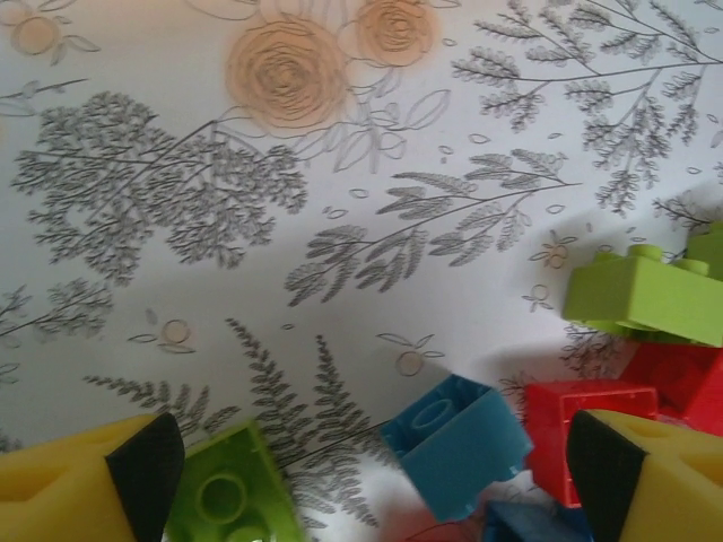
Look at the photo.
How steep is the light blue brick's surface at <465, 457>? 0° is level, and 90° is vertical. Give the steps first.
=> Normal (right, down, forward): (-0.06, -0.10, -0.99)
Up: (0.14, -0.10, -0.98)
Result: 11 degrees
